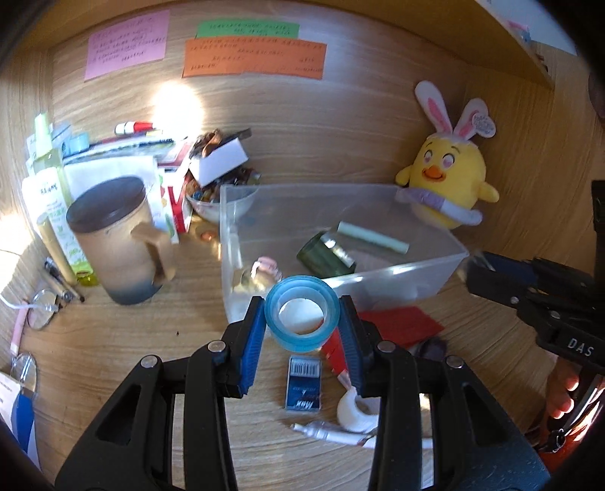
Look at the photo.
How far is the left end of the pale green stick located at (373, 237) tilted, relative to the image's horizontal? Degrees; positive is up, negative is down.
18

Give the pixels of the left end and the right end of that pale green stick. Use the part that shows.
(338, 226) and (408, 249)

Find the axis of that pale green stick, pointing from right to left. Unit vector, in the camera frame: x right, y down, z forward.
x=-0.93, y=-0.31, z=0.20

